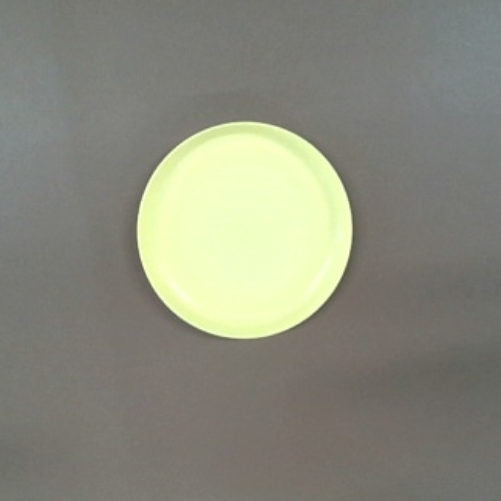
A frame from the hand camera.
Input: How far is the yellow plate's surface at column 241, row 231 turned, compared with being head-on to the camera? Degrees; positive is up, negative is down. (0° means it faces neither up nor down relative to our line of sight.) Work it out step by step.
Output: Normal (right, down, forward): [0.04, 0.13, -0.99]
Result: -5
